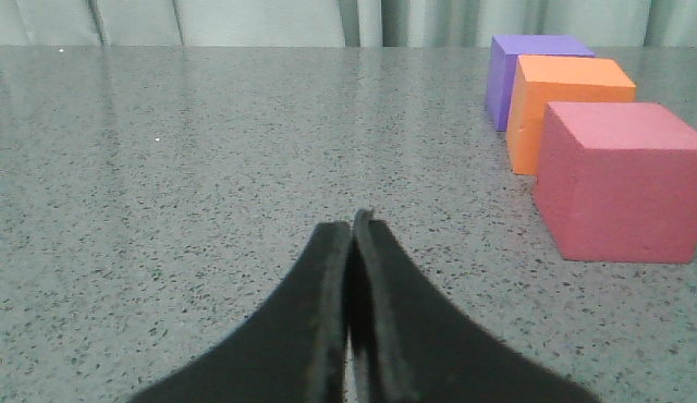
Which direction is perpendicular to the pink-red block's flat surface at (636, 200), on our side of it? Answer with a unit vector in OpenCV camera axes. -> [-0.08, 0.50, -0.86]
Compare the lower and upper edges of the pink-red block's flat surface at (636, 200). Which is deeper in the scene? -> lower
